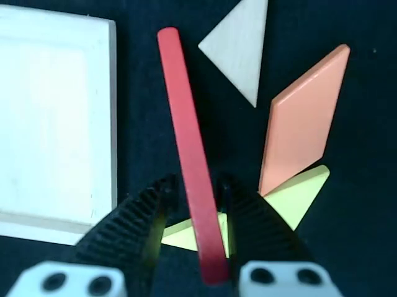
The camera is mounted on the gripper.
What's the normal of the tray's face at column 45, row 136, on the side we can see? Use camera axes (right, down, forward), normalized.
x=-0.02, y=0.46, z=-0.89
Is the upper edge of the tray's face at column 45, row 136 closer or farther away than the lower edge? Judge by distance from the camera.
Closer
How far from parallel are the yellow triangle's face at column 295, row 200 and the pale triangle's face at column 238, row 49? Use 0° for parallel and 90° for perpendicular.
4°
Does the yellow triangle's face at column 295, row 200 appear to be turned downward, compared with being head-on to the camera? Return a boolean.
True
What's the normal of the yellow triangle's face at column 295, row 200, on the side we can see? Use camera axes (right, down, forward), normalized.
x=-0.02, y=0.50, z=-0.87
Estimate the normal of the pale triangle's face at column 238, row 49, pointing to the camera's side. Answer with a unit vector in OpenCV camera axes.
x=-0.05, y=0.44, z=-0.90
